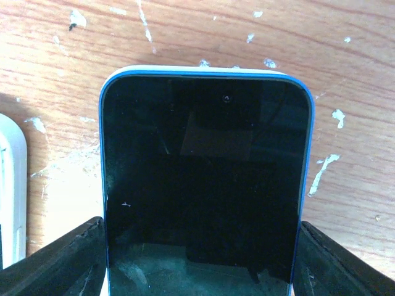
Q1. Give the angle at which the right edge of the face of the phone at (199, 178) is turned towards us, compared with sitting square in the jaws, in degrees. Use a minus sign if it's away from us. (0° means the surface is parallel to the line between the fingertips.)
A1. 3

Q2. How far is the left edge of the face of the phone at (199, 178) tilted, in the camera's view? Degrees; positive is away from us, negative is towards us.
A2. 4

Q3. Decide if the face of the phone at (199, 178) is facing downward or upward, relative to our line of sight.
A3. down

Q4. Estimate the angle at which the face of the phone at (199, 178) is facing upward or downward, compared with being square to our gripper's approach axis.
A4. 16 degrees up

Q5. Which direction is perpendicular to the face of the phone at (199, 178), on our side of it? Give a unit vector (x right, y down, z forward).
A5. (-0.07, 0.20, -0.98)

